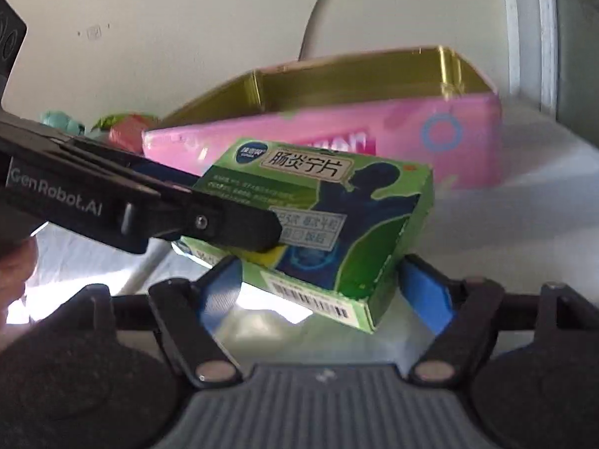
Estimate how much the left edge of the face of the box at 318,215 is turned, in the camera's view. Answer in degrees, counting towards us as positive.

-15

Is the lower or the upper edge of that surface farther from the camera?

The upper edge

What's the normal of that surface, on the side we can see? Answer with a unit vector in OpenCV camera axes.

[-0.26, -0.54, -0.80]

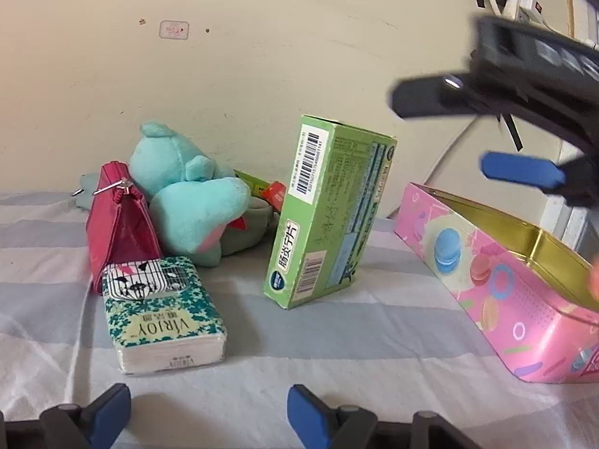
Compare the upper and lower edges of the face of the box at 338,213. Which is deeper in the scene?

The lower edge

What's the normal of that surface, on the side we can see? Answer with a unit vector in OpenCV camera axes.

[0.68, 0.40, -0.61]

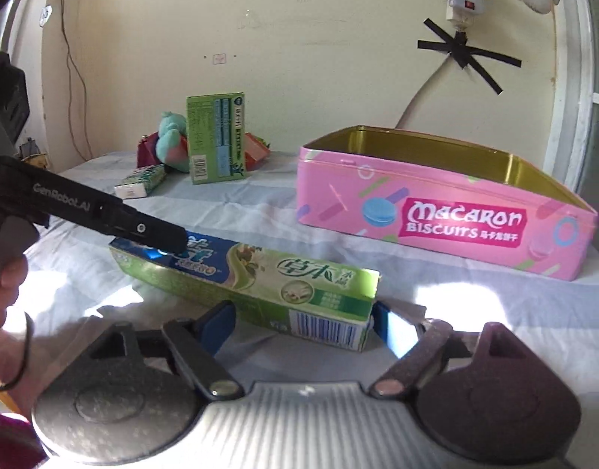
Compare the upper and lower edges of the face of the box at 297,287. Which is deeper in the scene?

The upper edge

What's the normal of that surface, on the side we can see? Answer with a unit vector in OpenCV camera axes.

[-0.06, -0.81, -0.59]

